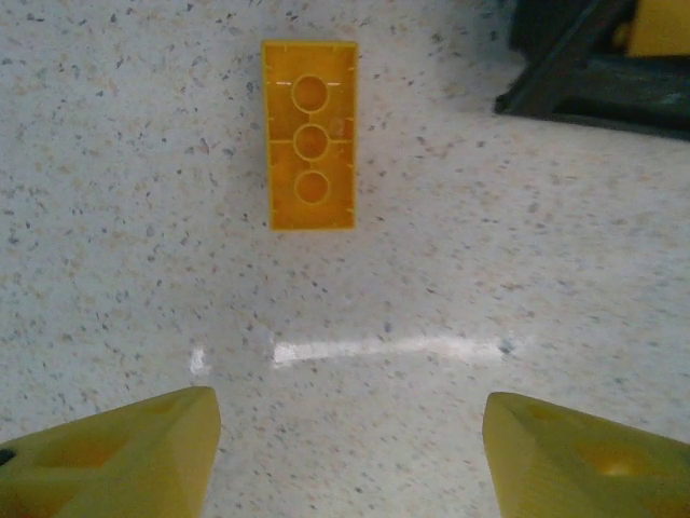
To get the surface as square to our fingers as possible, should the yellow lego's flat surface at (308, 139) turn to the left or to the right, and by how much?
Turn it 7 degrees left.
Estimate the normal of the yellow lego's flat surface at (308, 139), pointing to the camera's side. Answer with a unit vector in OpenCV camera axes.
(0.10, 0.34, -0.94)
